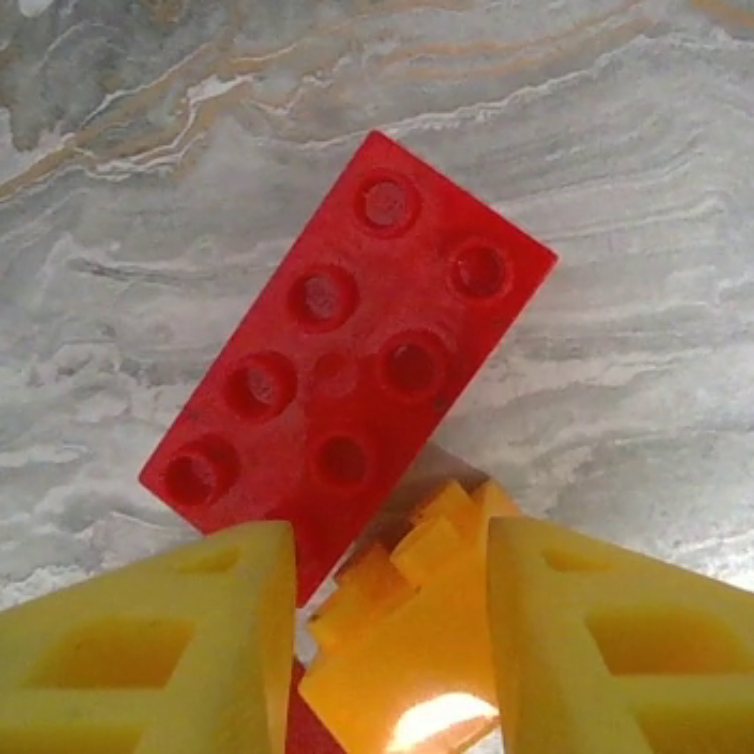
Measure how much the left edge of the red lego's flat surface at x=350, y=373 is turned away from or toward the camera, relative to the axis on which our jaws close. away by 7°
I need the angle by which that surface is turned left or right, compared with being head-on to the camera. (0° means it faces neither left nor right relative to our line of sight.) left by 9°
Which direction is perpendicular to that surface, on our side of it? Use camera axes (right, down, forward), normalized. (-0.13, 0.13, -0.98)
